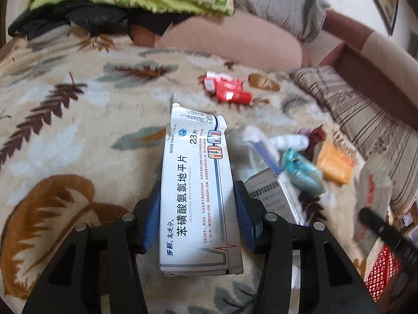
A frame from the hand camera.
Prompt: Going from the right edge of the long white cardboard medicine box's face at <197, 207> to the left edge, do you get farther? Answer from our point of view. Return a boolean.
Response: false

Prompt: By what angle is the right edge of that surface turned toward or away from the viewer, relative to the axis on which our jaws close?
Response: 10 deg away

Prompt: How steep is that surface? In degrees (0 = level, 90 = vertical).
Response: 10 deg

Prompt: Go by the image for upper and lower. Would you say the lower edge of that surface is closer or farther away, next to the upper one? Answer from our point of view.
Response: closer

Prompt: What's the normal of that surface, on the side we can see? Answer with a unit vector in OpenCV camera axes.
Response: [0.22, -0.51, -0.83]

